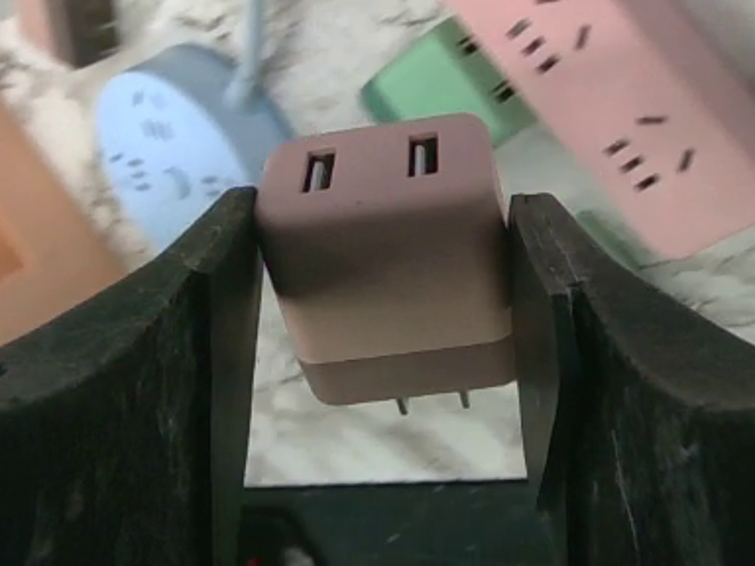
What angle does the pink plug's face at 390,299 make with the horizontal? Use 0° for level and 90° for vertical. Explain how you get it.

Normal (right, down, forward): x=-0.03, y=0.70, z=-0.72
Up: x=-0.61, y=0.54, z=-0.58
Result: 36°.

